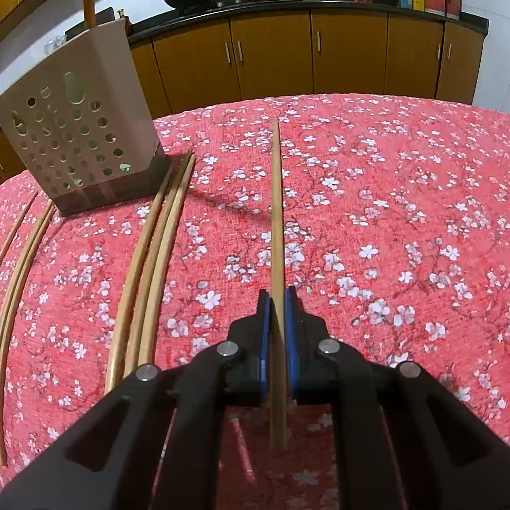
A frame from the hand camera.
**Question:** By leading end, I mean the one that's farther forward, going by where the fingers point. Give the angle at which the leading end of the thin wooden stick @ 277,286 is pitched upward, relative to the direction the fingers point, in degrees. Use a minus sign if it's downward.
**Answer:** 36

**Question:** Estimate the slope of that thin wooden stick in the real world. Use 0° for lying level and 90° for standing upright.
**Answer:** 0 degrees

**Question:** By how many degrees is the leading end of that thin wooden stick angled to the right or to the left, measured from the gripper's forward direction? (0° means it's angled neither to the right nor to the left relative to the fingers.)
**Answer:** 0 degrees

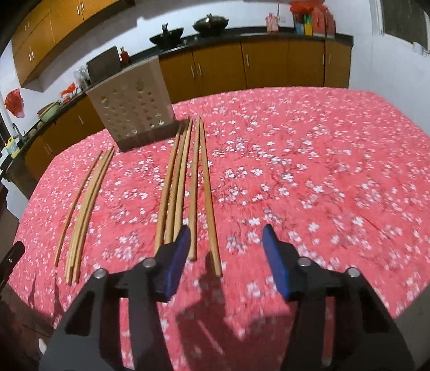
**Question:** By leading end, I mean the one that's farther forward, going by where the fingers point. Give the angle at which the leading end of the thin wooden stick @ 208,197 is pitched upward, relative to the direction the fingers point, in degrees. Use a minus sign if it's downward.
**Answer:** 34

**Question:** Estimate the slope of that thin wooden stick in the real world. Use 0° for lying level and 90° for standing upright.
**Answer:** 0 degrees

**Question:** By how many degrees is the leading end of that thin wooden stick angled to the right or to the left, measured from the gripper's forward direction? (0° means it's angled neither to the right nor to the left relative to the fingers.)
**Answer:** 10 degrees to the left

